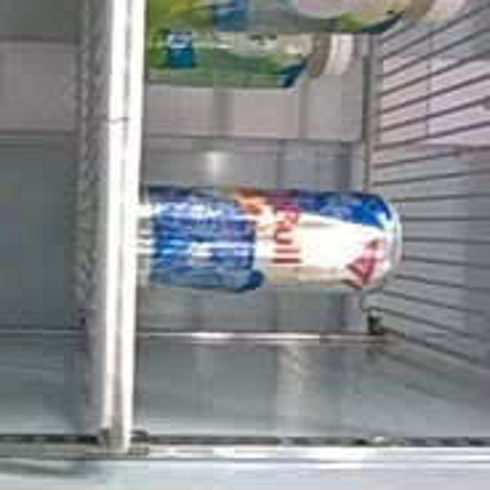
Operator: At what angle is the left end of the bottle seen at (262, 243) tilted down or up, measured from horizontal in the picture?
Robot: 1° up
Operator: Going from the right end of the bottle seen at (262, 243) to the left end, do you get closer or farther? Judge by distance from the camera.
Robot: closer
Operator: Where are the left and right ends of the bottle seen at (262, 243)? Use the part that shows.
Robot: (139, 241) and (401, 244)
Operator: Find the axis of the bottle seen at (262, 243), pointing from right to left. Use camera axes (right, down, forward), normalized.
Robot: [-0.95, -0.01, -0.30]
